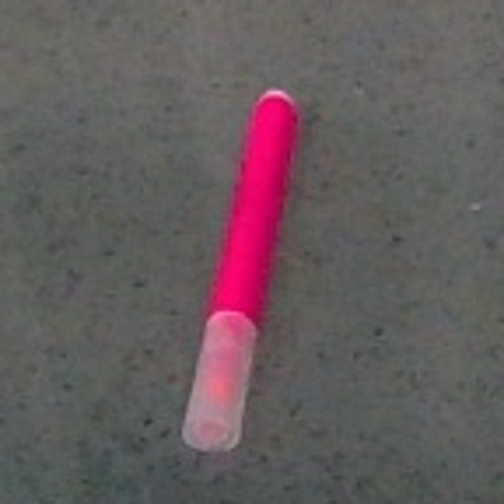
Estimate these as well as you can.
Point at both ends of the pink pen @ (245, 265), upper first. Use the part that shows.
(280, 91) and (208, 451)
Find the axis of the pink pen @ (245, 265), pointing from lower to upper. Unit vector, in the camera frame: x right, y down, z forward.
x=0.14, y=-0.74, z=0.66
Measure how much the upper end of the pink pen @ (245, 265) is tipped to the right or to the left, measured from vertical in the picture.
To the right by 11 deg.
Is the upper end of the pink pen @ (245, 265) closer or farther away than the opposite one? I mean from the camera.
Farther away.
